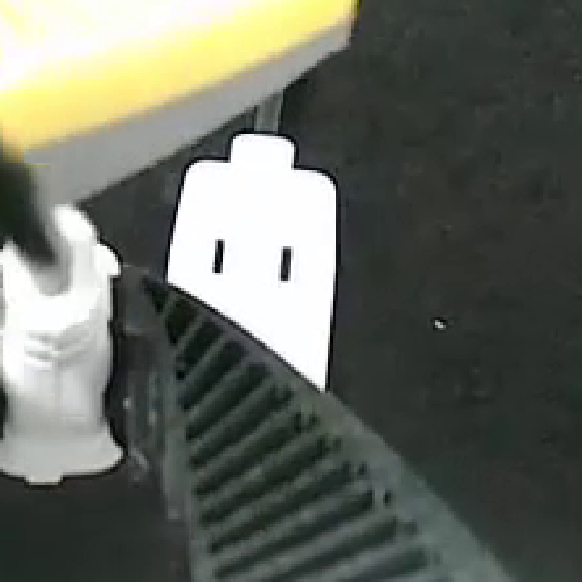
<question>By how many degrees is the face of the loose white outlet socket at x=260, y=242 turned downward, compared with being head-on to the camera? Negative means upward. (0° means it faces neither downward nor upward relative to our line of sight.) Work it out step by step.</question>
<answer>Normal (right, down, forward): x=0.08, y=-0.26, z=-0.96
Result: -17</answer>
